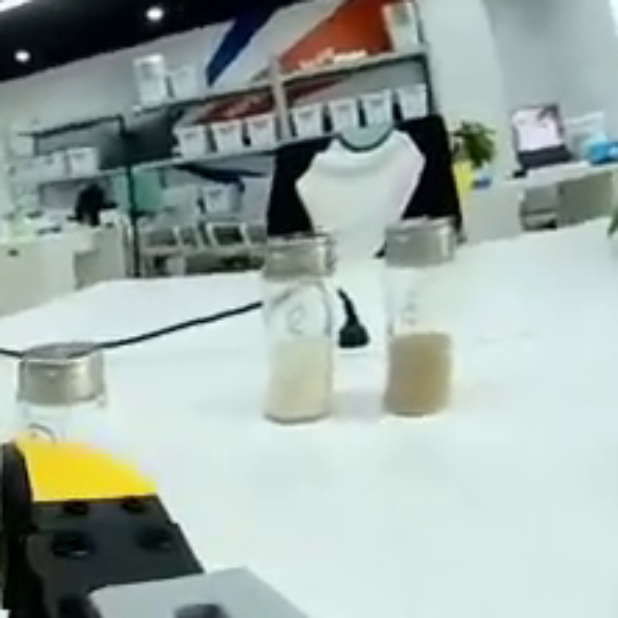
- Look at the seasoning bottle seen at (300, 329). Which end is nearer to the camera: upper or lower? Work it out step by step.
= Ends: upper (293, 238); lower (299, 420)
Axis, lower to upper (right, down, forward): x=-0.08, y=-0.98, z=-0.20
Result: Upper
